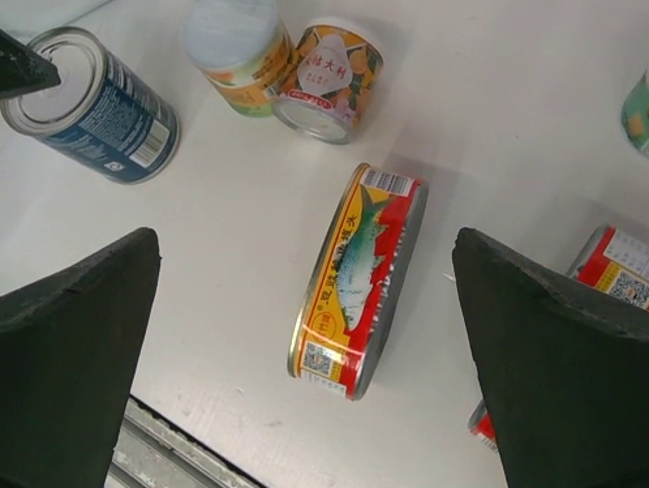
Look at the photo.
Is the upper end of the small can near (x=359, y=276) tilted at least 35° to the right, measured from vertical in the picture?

Nope

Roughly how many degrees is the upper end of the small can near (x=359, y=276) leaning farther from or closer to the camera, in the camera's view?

Farther by 3°

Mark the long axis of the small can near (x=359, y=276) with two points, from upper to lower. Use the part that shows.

(x=395, y=171) and (x=320, y=387)

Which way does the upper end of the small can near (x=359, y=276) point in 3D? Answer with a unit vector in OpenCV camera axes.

(0.34, -0.94, 0.08)

